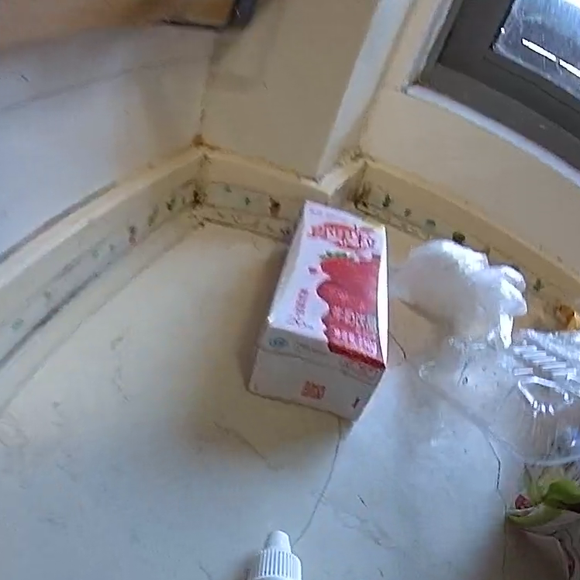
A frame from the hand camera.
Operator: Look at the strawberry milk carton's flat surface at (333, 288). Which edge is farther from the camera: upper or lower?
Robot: the upper edge
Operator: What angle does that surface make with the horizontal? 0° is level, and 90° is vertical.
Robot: 0°
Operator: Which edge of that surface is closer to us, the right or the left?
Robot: the left edge
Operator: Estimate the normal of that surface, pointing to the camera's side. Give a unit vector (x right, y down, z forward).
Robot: (0.24, -0.79, -0.56)
